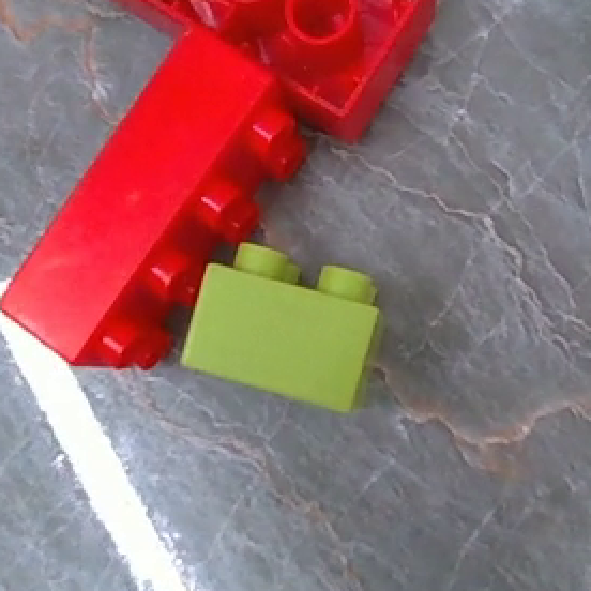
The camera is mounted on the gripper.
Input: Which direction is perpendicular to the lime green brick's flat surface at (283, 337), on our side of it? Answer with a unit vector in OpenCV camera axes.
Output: x=-0.11, y=-0.08, z=-0.99
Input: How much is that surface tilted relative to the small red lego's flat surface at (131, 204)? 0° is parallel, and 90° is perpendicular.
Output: 2 deg.
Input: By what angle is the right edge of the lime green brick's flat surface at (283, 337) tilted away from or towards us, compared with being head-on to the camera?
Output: 7 deg towards us.
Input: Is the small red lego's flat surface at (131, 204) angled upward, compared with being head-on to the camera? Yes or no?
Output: Yes.
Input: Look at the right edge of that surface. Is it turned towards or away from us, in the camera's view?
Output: Towards us.
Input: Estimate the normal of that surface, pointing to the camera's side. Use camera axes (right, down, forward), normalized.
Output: x=-0.15, y=-0.09, z=-0.98
